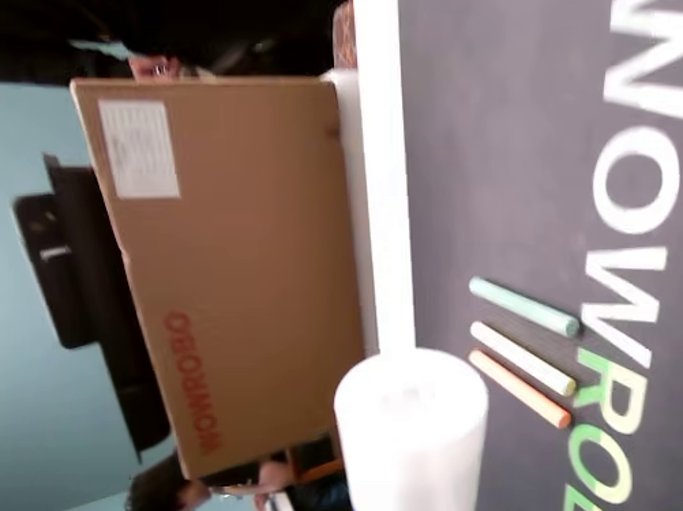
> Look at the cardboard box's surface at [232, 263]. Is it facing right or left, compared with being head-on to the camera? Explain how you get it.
Normal (right, down, forward): x=0.33, y=0.19, z=-0.92
Result: Right
